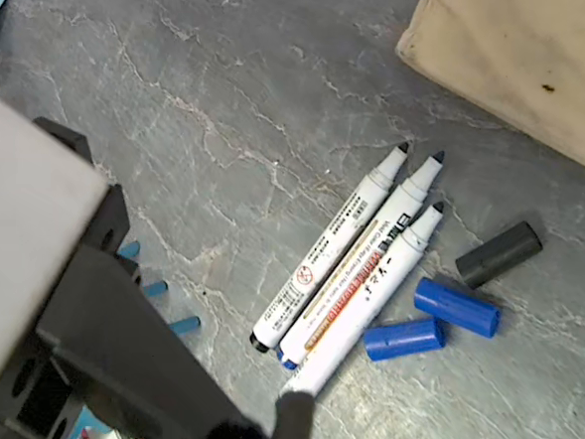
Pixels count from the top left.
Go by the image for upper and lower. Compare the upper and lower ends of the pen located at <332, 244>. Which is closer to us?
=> Upper
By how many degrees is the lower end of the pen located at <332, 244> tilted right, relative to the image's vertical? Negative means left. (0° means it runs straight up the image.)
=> -37
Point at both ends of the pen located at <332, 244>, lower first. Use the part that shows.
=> <254, 347> and <408, 143>
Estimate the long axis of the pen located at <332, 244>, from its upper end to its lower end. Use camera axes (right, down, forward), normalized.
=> (-0.61, 0.76, 0.23)
